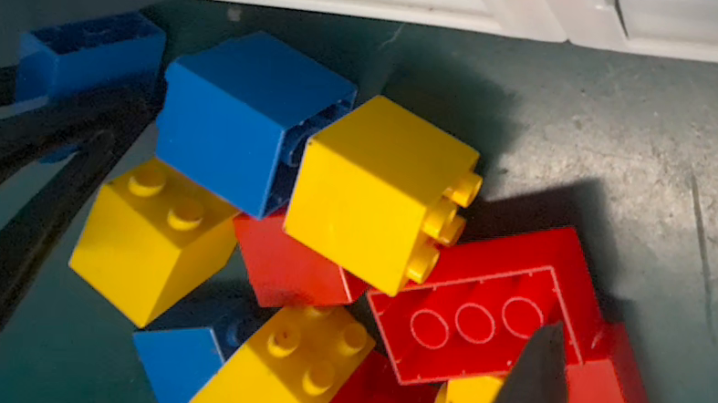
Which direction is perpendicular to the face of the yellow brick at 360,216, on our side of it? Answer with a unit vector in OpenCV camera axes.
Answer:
(-0.55, 0.43, -0.71)
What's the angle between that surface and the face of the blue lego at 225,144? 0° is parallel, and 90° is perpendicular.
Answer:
1 degree
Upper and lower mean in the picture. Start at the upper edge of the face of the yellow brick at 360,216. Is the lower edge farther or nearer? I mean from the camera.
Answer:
farther
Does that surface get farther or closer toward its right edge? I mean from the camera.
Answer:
closer
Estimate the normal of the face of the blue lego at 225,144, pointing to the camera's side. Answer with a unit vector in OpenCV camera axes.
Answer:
(-0.56, 0.43, -0.71)
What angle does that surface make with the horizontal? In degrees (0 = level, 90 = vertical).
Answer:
1 degree
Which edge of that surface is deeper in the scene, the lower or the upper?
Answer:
lower
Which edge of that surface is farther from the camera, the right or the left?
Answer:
left
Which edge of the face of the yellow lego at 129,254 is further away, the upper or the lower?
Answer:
lower
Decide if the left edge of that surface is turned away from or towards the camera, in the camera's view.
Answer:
away
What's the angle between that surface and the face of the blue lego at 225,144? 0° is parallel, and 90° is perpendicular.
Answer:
1 degree
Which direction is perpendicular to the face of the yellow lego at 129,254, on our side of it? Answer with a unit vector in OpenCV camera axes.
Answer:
(-0.55, 0.44, -0.71)
